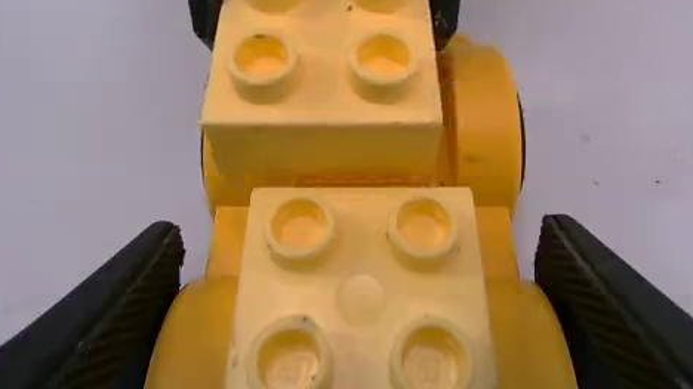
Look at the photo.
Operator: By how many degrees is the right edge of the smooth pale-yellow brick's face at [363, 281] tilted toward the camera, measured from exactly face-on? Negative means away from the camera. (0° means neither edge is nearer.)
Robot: -2
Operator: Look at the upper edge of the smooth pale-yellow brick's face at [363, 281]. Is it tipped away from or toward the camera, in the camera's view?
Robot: Away
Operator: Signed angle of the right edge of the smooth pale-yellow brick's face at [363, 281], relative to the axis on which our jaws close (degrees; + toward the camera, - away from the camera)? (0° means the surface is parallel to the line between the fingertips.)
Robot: -3
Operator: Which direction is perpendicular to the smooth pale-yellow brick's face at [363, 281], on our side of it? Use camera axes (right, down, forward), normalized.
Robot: [0.01, -0.45, -0.89]
